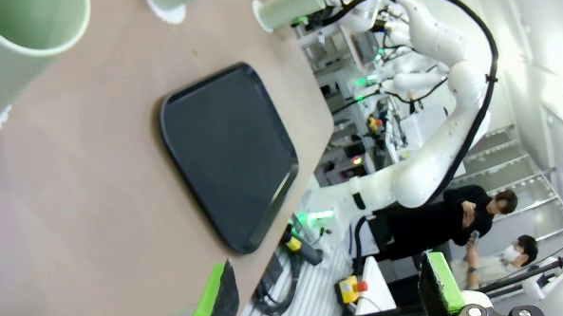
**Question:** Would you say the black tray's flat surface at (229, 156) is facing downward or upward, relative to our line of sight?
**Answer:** Up

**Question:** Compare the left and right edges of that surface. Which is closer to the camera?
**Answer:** Left

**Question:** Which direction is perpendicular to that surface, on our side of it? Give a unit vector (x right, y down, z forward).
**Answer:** (0.85, -0.30, -0.44)

